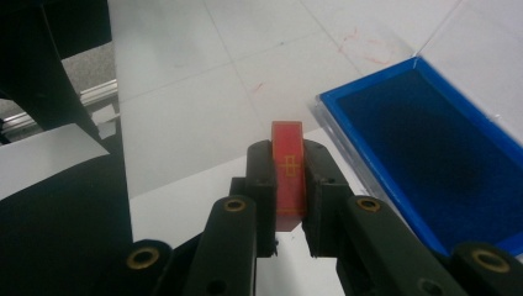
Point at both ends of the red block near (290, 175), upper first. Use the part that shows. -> (289, 121) and (291, 231)
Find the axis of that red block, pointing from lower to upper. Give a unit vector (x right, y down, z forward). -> [0.03, -0.91, 0.42]
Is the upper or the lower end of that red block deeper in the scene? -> the upper end
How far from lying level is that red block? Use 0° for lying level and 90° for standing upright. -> 5 deg
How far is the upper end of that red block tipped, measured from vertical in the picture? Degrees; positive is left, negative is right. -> 1
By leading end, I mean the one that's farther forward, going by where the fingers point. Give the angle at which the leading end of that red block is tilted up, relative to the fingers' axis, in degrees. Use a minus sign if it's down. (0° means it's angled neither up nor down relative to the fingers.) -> 47
